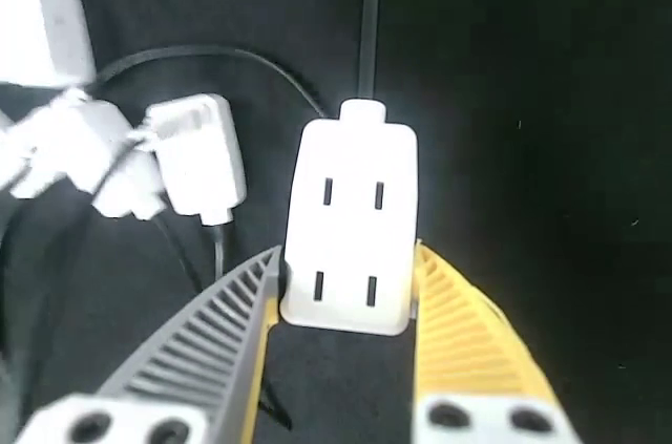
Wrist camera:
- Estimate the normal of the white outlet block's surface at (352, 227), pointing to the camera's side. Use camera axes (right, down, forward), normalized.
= (-0.01, -0.16, -0.99)
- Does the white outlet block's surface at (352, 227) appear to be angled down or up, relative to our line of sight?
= Up.
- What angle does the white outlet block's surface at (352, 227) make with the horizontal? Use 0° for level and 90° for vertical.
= 23°.
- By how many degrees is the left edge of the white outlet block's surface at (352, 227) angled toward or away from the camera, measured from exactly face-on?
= 1° toward the camera.
